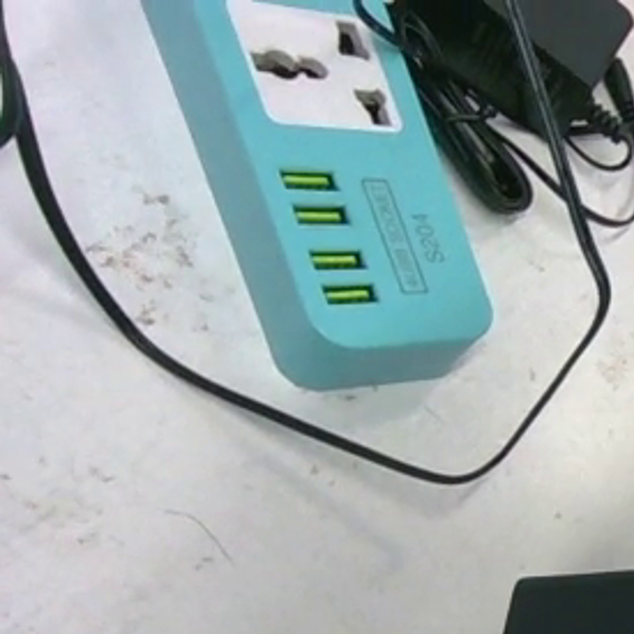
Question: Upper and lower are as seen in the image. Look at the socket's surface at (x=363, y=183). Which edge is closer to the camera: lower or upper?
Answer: the lower edge

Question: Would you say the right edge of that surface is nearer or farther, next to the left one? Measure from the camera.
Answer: farther

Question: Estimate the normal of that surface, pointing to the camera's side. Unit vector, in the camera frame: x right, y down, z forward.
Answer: x=0.26, y=-0.39, z=-0.89

